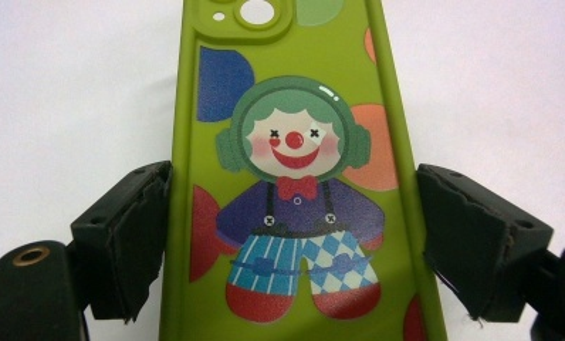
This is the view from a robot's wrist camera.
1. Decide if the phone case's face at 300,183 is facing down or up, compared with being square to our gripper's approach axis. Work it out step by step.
Normal (right, down, forward): x=0.09, y=-0.32, z=-0.94
Fingers: x=-0.06, y=-0.30, z=0.95
Result: up
